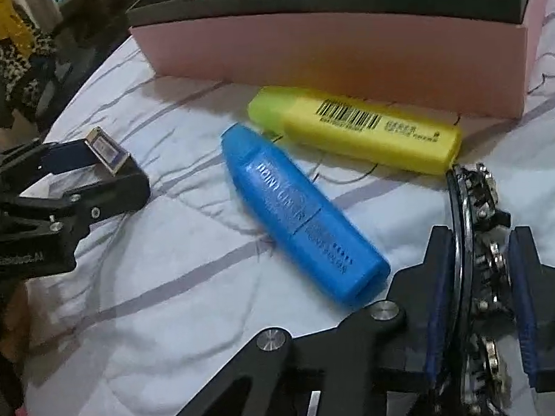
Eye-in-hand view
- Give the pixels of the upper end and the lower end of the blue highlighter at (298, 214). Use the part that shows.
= (228, 129) and (376, 293)
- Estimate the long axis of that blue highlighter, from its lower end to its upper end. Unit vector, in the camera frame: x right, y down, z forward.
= x=-0.49, y=-0.56, z=0.67
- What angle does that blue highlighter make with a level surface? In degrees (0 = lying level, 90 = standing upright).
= 1 degree
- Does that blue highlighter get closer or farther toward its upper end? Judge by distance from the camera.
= Farther
